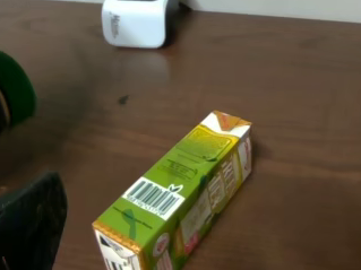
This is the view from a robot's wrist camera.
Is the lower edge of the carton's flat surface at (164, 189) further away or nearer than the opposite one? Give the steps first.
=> Normal (right, down, forward): [-0.05, -0.75, -0.66]
Result: Nearer.
